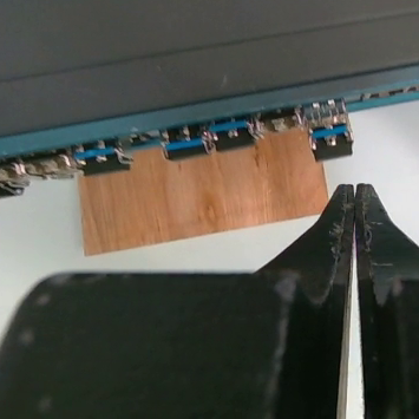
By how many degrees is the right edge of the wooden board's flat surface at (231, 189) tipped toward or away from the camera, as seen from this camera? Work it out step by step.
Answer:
Normal (right, down, forward): [-0.22, -0.03, -0.97]
Result: 10° toward
